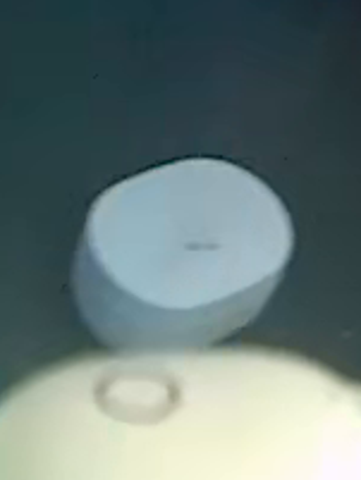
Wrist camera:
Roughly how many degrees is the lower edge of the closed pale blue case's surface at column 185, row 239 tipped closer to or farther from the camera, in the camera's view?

Closer to the camera by 39 degrees.

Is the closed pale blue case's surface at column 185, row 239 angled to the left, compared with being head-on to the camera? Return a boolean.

False

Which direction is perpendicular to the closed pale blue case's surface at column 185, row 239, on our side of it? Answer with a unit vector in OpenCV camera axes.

[0.31, -0.60, -0.73]

